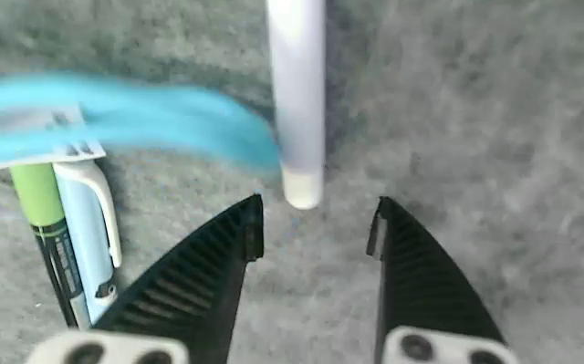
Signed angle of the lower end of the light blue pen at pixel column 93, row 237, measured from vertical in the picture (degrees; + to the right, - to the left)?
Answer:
10
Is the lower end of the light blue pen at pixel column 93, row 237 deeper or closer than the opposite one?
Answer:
deeper
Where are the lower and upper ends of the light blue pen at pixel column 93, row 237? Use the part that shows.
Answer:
column 107, row 319 and column 79, row 159
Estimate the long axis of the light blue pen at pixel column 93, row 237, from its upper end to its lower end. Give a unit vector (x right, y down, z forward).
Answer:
x=-0.15, y=0.76, z=0.64
